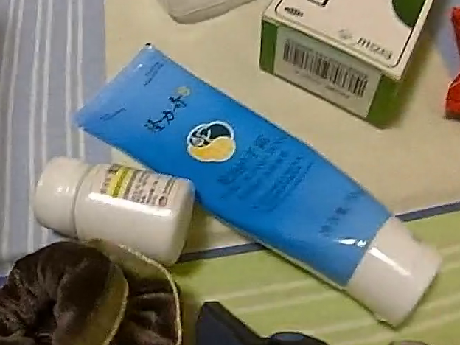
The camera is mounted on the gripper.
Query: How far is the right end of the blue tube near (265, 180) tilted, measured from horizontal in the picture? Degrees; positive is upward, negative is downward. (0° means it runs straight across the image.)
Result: -35
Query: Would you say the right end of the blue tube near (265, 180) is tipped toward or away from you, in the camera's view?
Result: toward
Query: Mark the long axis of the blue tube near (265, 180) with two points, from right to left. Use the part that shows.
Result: (422, 294) and (102, 72)
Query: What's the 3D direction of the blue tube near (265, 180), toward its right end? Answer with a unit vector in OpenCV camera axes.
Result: x=0.73, y=0.51, z=-0.46
